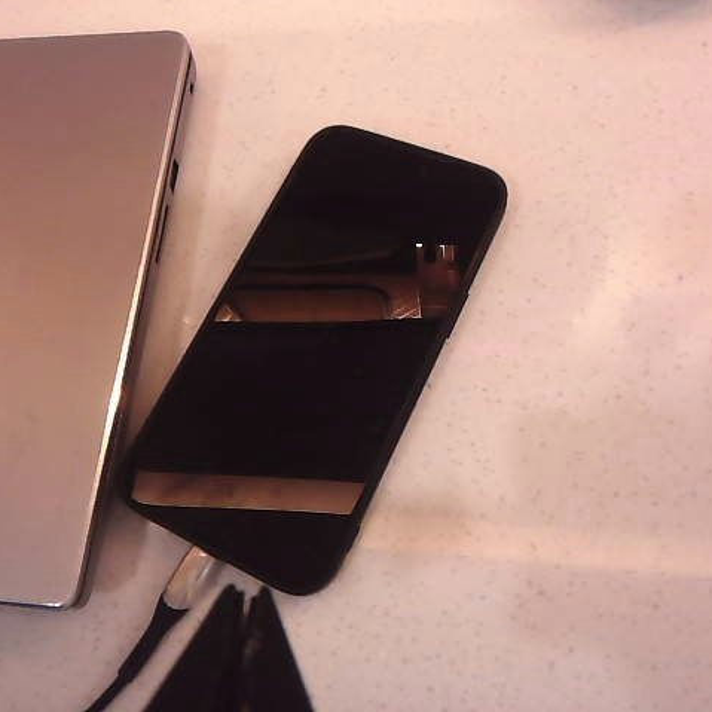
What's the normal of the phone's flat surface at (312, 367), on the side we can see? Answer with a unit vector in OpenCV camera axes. x=-0.07, y=-0.38, z=-0.92
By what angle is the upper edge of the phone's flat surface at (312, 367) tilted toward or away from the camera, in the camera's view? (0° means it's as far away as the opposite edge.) 21 deg away.
